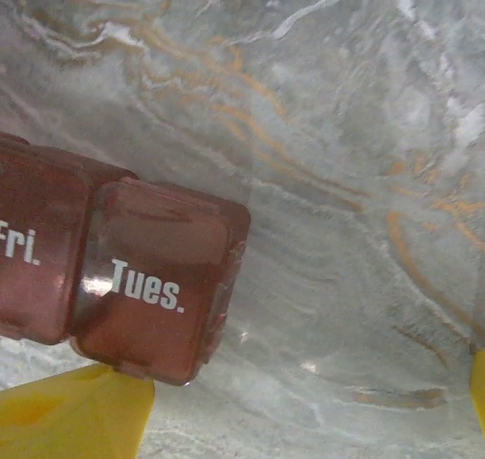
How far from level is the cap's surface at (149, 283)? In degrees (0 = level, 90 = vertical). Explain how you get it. Normal (right, down, forward): (-0.21, 0.16, -0.96)
Up: (-0.24, 0.17, -0.96)
Result: 1°
